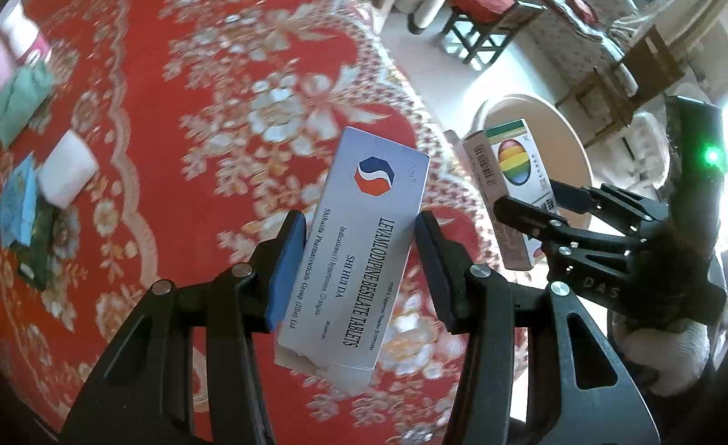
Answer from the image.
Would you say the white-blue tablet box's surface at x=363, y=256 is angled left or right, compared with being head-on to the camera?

right

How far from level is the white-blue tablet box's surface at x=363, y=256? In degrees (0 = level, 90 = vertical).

2 degrees

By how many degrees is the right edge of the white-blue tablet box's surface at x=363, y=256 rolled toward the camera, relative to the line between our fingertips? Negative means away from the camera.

-12

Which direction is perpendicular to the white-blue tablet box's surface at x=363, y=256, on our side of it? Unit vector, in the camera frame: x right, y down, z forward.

x=0.23, y=-0.19, z=-0.95

